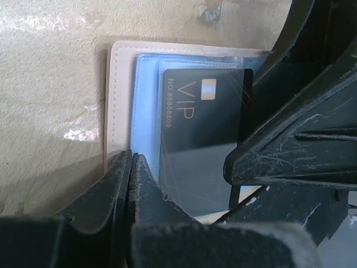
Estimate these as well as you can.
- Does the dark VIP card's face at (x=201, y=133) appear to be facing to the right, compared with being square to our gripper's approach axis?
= yes
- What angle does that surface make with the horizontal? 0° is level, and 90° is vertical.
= 18°
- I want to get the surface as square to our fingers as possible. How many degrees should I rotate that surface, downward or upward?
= turn it downward by 38°
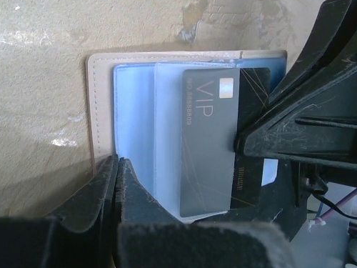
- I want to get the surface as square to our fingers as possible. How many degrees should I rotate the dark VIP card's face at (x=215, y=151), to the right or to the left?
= turn it to the left by 1°
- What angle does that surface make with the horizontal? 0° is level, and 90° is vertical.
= 40°
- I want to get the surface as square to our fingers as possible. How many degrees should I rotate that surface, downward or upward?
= turn it downward by 36°
